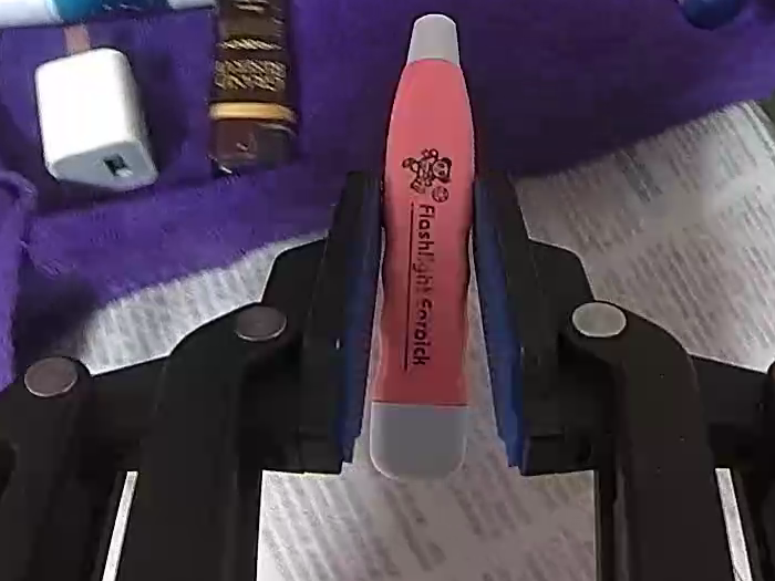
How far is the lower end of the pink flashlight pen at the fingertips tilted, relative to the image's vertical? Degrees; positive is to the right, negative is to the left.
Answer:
-3
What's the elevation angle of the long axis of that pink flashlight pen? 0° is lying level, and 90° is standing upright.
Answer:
10°.
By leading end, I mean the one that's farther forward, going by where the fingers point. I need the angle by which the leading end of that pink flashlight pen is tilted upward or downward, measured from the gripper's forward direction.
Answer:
49° upward.
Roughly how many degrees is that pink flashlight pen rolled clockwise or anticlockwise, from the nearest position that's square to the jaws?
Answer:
3° clockwise.
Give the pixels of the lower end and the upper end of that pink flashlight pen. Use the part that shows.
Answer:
(415, 477) and (436, 14)
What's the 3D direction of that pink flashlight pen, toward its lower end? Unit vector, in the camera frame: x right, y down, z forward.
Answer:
(-0.06, 1.00, -0.05)
